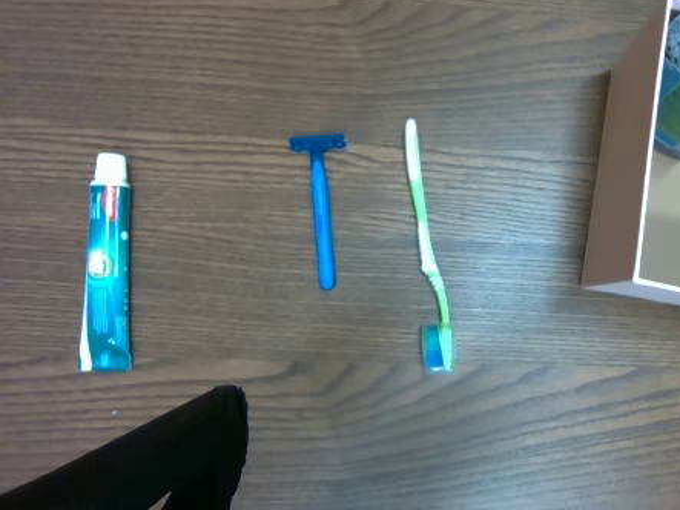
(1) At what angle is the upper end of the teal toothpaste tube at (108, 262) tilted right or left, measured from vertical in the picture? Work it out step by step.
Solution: Ends: upper (111, 153); lower (105, 372)
Result: 2° right
